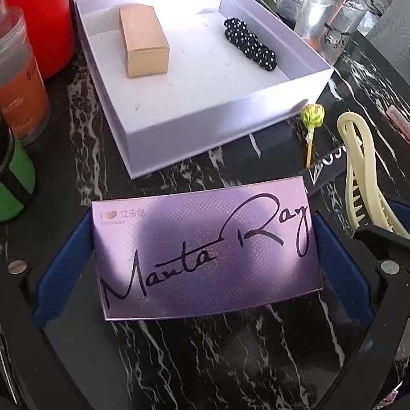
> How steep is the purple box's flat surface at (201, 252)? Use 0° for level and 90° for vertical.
17°.
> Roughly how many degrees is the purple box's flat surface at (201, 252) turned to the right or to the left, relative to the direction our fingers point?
2° right.
